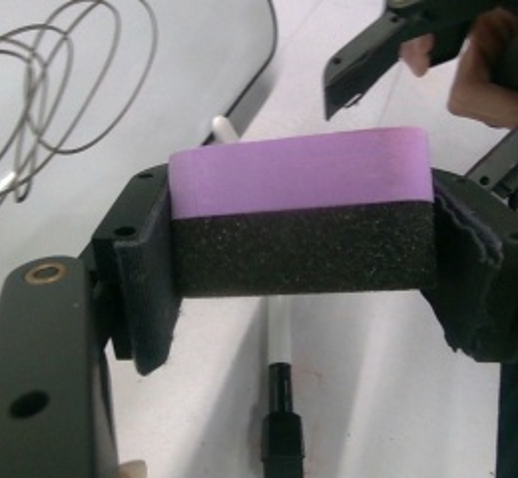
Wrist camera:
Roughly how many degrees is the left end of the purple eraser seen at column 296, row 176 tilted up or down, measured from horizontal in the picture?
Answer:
Down by 5°
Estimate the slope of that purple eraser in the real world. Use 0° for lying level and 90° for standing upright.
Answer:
23°
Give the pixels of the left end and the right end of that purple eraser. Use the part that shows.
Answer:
column 168, row 187 and column 430, row 164
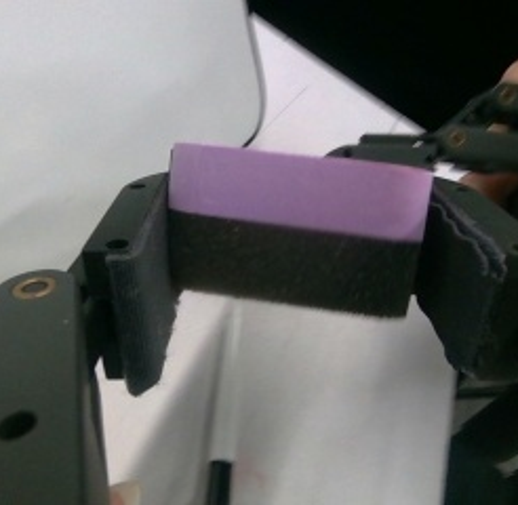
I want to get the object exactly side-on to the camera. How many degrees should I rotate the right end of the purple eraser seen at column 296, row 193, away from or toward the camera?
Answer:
Turn it away from the camera by 4°
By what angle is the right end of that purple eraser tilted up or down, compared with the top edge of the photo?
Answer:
Down by 7°
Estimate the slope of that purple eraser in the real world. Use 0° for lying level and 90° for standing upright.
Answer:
26°
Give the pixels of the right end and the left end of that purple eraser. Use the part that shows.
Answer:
column 427, row 209 and column 169, row 178
